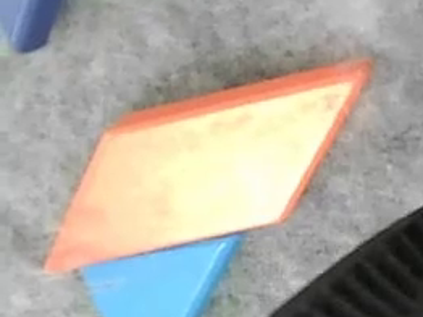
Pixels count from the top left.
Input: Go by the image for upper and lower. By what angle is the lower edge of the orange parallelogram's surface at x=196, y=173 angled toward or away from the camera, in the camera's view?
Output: away by 27 degrees
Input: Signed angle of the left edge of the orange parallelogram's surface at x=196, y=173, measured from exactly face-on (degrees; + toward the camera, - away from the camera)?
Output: -27
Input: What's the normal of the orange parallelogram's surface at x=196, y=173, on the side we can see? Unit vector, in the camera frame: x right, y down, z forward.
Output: (-0.40, 0.40, -0.83)
